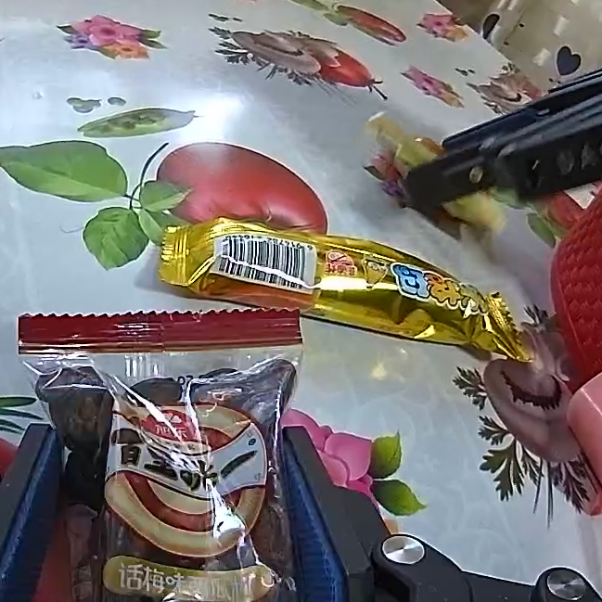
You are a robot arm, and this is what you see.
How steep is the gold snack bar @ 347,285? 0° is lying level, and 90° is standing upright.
2 deg
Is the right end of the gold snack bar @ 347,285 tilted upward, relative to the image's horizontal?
Nope
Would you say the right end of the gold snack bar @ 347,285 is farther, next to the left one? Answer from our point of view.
Yep
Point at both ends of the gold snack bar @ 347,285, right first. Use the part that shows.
531,331 and 159,242
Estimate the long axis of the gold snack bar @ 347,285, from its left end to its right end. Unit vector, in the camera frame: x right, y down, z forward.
(0.89, 0.19, 0.42)
